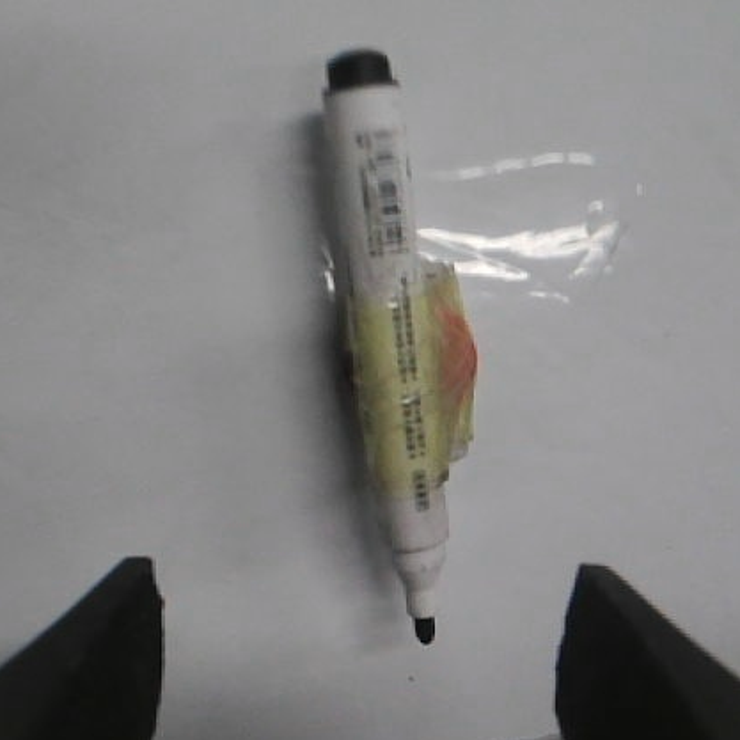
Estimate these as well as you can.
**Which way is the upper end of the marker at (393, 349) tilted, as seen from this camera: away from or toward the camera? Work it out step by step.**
Ends: upper (356, 50); lower (430, 643)
Axis, lower to upper (right, down, forward): x=-0.13, y=-0.95, z=-0.27
Result: toward the camera

